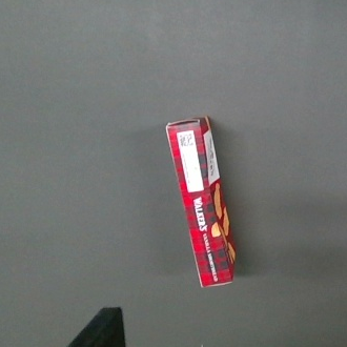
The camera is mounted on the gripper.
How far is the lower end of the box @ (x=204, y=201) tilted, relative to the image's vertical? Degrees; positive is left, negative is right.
-13
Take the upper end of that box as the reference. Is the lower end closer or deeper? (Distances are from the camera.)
deeper
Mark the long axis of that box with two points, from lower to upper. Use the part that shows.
(x=222, y=284) and (x=186, y=119)
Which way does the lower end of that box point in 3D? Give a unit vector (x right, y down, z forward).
[0.22, 0.94, 0.24]
